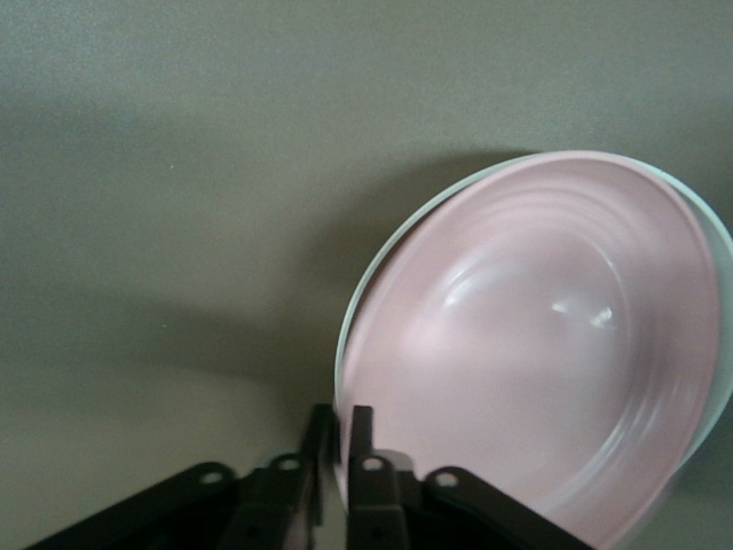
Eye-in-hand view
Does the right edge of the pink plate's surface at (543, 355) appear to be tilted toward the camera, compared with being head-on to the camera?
No.
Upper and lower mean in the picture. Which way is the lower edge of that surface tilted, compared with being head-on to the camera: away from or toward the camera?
Away.
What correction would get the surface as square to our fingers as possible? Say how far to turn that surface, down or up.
Turn it 8° up.
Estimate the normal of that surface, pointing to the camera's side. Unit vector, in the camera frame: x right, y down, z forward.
x=0.13, y=0.21, z=-0.97
